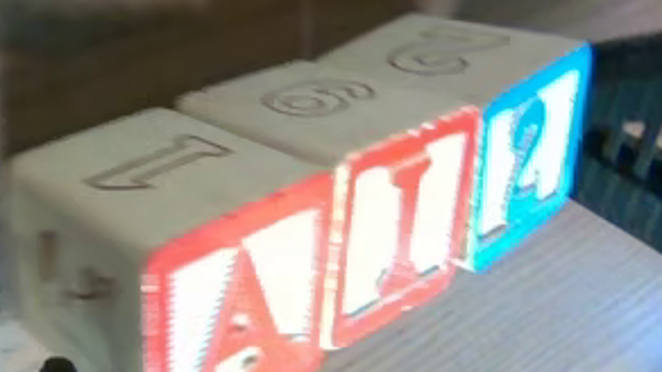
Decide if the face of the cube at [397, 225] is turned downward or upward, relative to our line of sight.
Down

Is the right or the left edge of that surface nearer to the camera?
Left

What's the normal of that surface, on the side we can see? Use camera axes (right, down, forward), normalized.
(0.78, 0.31, -0.54)

